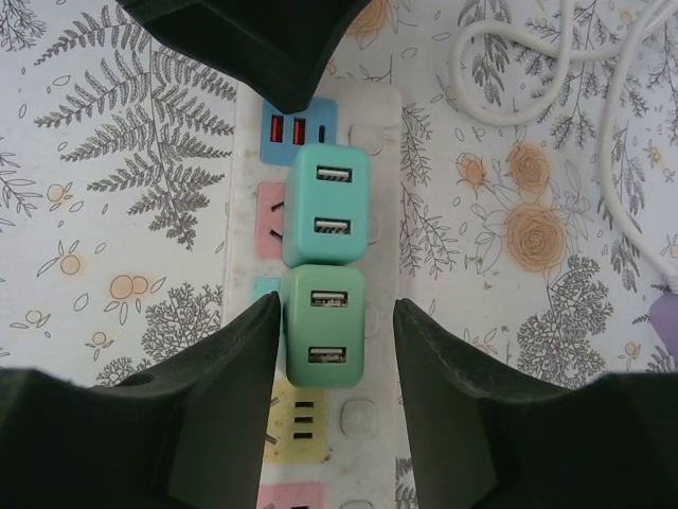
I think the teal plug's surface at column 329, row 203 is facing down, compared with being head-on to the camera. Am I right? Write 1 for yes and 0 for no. 0
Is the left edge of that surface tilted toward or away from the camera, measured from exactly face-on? Toward the camera.
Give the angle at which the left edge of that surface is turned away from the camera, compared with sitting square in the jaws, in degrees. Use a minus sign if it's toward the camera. -15
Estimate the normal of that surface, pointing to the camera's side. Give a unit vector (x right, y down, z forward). x=0.24, y=-0.09, z=-0.97
